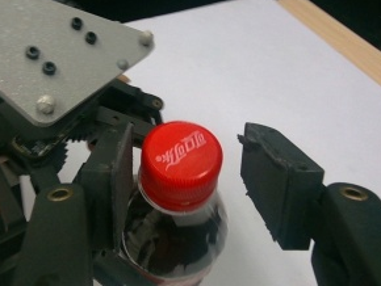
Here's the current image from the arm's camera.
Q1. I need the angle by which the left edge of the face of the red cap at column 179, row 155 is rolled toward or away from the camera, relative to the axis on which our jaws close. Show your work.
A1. Normal (right, down, forward): [0.10, -0.55, -0.83]
Line between the fingertips: [0.99, 0.00, 0.10]
Result: Toward the camera by 1°

